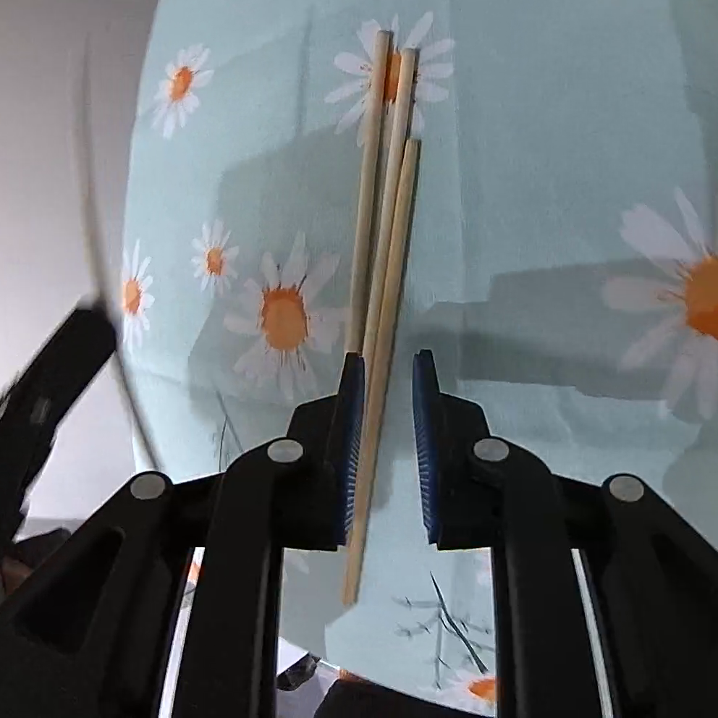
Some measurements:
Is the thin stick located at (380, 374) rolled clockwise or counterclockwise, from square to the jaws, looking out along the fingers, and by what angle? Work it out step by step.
Ends: upper (412, 138); lower (346, 605)
Axis, lower to upper (right, down, forward): [0.12, -0.96, -0.26]
Fingers: [0.05, -0.47, 0.88]
Result: CW by 8°
